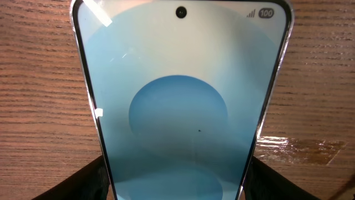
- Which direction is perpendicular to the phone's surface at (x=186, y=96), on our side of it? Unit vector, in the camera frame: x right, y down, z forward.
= (0.01, 0.43, -0.90)
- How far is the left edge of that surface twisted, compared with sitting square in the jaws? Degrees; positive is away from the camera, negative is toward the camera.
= -1
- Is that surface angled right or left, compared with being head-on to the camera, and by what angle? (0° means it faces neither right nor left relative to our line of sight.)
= 3° right
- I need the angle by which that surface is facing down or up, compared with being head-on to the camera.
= 24° down
